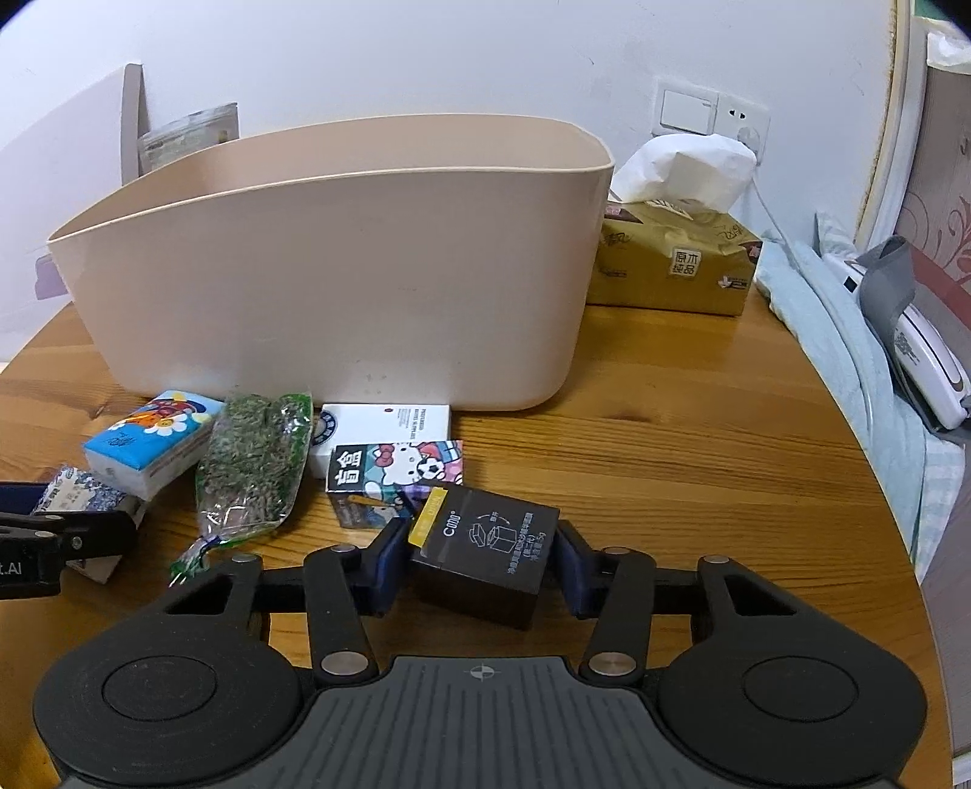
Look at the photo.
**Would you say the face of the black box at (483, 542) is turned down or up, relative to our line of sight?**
up

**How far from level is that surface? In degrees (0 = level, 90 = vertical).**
3 degrees

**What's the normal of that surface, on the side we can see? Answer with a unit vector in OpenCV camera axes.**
(0.01, -0.72, -0.69)

